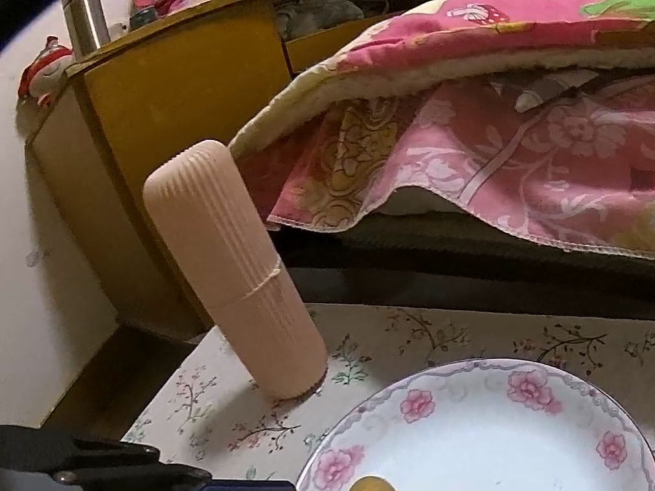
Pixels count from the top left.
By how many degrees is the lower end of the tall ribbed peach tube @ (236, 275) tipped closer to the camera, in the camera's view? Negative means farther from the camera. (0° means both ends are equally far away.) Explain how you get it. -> Ends: lower (309, 392); upper (173, 157)
Axis, upper to lower (right, down, forward): (0.39, 0.83, 0.40)
Result: -23
